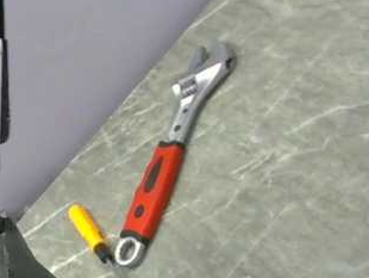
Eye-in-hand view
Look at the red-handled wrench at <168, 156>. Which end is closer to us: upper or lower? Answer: The lower end
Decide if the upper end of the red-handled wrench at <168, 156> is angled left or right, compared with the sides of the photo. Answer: Right
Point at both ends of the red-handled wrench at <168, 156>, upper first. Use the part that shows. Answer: <215, 39> and <124, 266>
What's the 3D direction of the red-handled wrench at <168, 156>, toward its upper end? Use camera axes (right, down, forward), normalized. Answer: [0.32, -0.87, 0.37]
